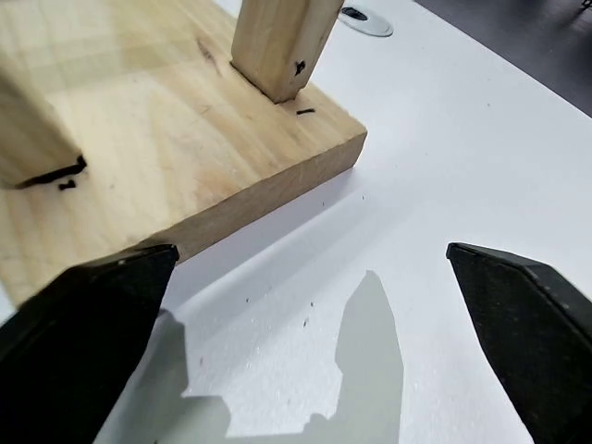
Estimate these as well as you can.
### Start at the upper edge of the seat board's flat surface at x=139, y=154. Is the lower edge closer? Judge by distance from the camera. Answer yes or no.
Yes

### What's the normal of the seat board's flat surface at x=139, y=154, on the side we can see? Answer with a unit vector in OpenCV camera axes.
x=0.29, y=-0.58, z=-0.76

